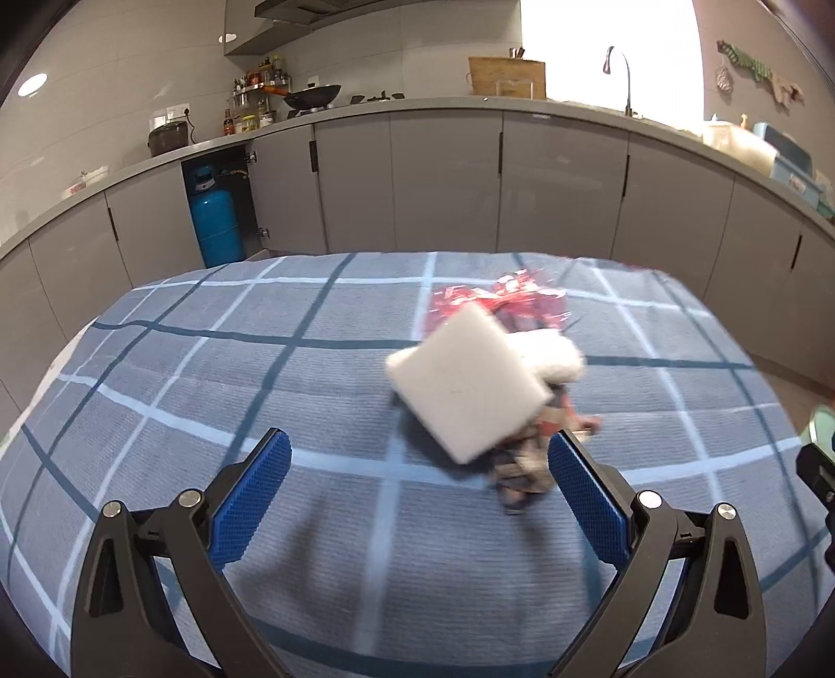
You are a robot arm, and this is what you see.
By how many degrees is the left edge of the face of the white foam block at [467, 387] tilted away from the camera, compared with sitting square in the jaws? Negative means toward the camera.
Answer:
15
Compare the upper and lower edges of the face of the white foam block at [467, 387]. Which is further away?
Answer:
Lower
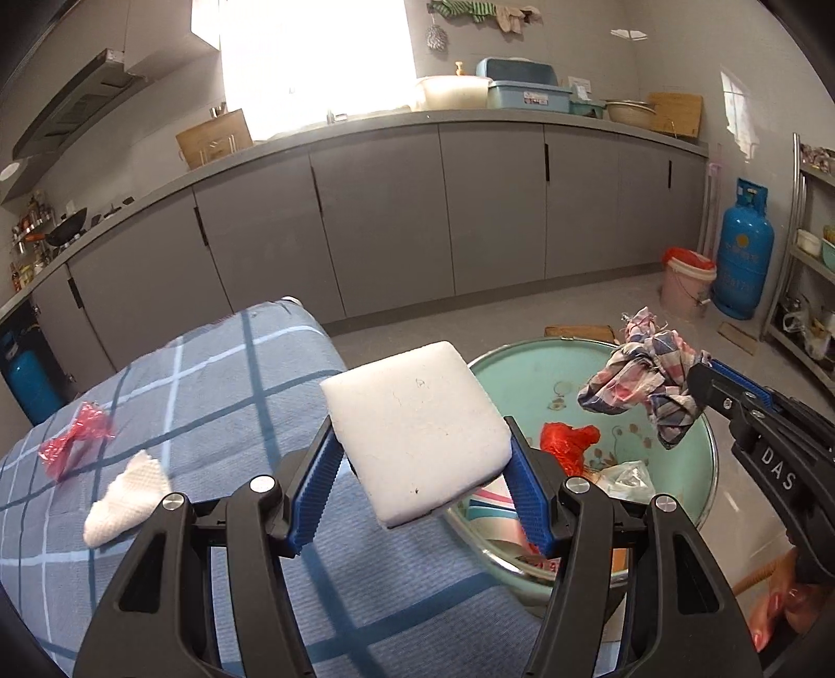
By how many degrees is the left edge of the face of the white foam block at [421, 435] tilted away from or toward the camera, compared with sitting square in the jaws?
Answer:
Toward by 2 degrees
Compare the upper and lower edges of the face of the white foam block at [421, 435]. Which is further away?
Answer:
Upper
